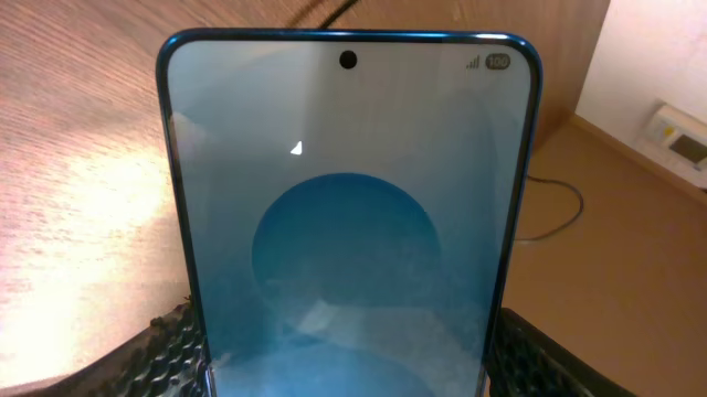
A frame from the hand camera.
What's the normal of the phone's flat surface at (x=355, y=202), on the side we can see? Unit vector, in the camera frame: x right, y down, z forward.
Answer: [-0.02, 0.32, -0.95]
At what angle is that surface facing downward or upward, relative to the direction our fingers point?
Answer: upward by 8 degrees
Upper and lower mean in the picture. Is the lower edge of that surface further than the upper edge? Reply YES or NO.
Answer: YES
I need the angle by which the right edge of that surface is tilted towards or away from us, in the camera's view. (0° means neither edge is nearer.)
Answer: towards us by 1 degree
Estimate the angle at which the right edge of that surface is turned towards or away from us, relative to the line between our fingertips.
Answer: towards us by 1 degree
